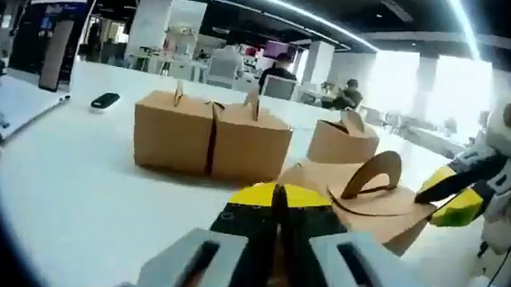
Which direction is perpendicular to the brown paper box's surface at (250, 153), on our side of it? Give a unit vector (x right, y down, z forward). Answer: x=0.26, y=0.43, z=-0.86
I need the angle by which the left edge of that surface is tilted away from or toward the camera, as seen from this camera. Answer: toward the camera by 15 deg
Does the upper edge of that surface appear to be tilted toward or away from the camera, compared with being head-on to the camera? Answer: toward the camera
